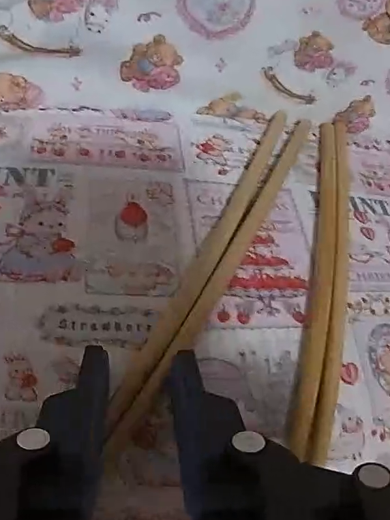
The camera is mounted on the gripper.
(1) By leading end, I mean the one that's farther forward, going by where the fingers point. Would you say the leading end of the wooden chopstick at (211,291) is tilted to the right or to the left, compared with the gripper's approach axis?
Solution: Right.
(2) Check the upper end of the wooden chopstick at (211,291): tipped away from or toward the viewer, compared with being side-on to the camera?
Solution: Away.
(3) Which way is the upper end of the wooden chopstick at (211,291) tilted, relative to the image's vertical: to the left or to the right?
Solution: Right.
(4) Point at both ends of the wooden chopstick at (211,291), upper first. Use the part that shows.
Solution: (306,120) and (105,456)
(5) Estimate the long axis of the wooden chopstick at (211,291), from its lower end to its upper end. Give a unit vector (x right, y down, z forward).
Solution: (0.44, -0.66, 0.60)
